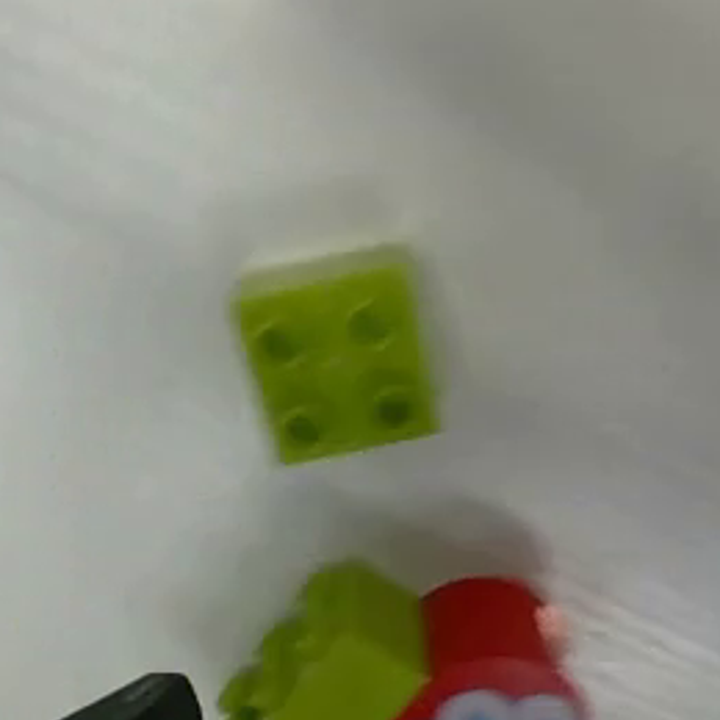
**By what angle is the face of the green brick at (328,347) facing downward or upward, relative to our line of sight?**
Downward by 13°

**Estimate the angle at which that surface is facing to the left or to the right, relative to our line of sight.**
To the right by 3°

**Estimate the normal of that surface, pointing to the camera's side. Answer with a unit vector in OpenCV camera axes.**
[0.08, 0.24, -0.97]

